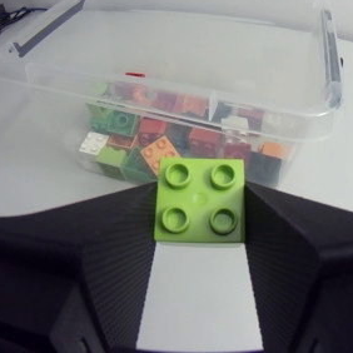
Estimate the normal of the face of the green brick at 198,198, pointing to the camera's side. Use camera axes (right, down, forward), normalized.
x=-0.10, y=-0.22, z=-0.97
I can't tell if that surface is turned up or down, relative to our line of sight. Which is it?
up
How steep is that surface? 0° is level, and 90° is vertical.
20°
